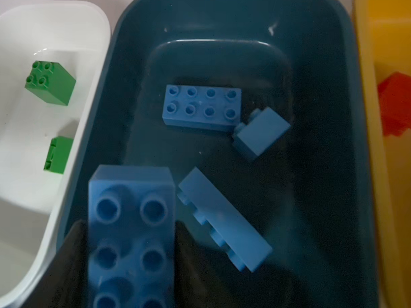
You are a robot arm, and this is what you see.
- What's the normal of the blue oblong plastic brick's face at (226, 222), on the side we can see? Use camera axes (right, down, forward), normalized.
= (0.01, -0.16, -0.99)
